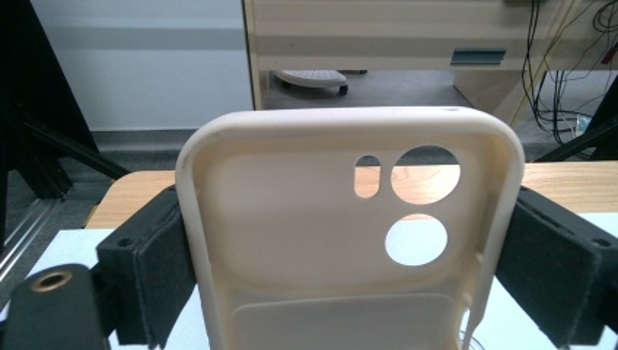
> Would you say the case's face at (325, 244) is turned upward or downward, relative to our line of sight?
Down
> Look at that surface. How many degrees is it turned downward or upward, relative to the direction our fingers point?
6° down
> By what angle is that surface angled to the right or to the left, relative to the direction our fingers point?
4° right
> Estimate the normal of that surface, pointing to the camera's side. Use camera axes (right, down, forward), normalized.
[0.06, 0.40, -0.91]
